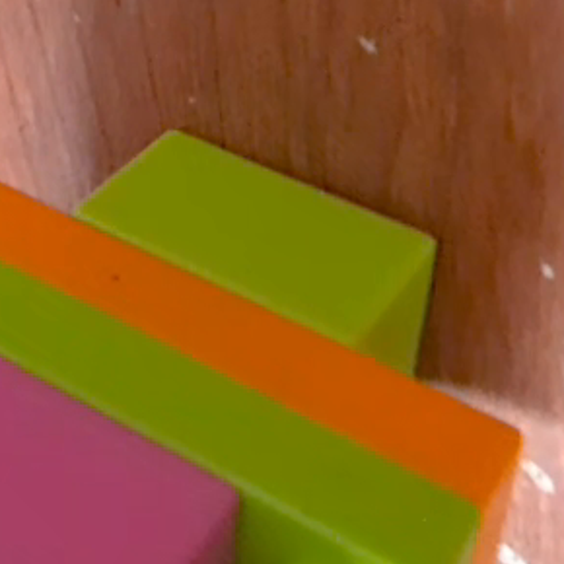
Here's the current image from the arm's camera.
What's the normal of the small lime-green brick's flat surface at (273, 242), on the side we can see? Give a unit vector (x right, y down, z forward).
x=0.05, y=-0.64, z=-0.77
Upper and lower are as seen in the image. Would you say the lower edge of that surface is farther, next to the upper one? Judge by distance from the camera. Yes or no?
no
